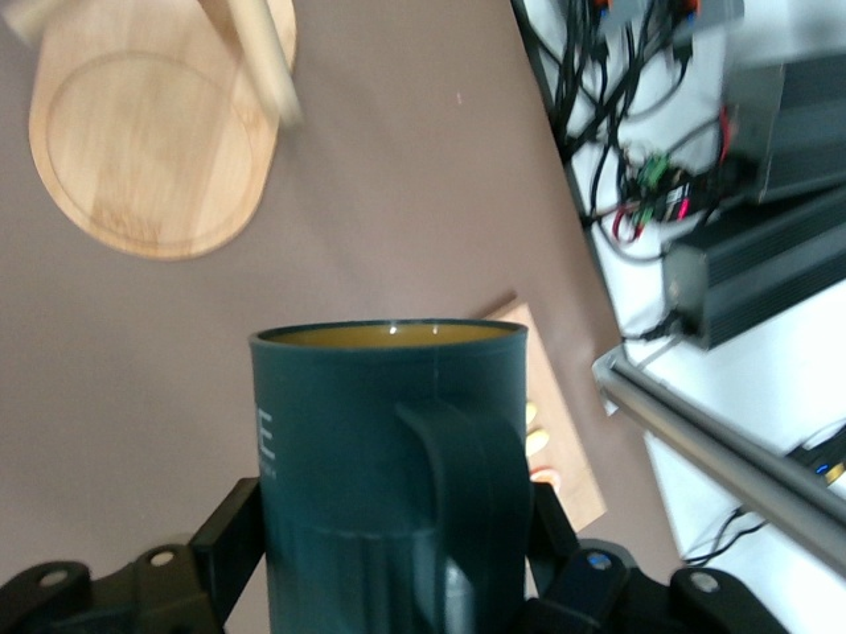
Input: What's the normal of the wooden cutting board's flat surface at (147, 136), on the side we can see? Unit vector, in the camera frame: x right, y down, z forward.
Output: [0.33, 0.35, -0.87]
